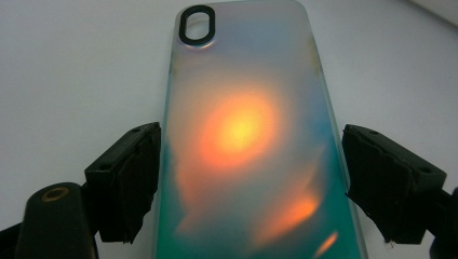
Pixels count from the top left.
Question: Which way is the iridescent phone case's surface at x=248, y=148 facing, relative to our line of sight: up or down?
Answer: up

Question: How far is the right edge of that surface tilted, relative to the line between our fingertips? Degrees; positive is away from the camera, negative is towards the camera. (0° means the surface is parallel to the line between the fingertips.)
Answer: -4

